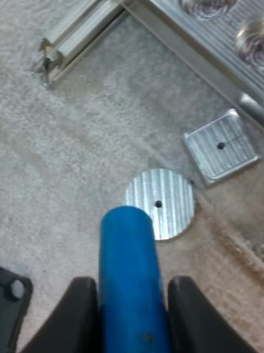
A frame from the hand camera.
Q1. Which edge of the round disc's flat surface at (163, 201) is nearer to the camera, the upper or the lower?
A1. the lower edge

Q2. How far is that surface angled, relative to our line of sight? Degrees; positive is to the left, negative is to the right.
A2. 3

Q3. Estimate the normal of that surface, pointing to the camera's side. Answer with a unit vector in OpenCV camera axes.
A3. x=-0.12, y=-0.20, z=-0.97

